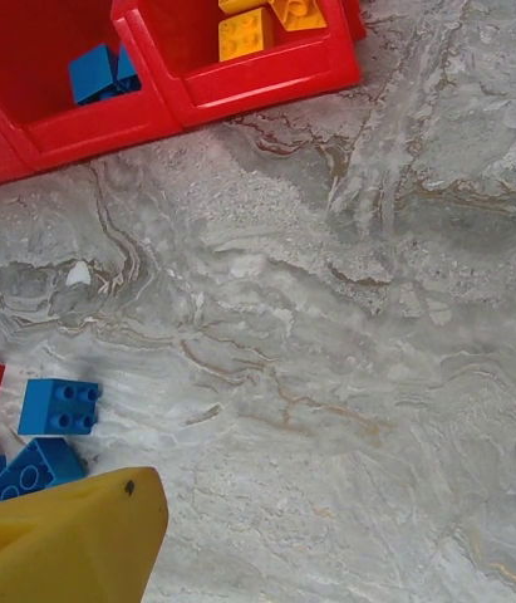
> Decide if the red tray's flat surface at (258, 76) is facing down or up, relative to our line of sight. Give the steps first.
Normal (right, down, forward): (-0.29, 0.64, -0.71)
Result: Down.
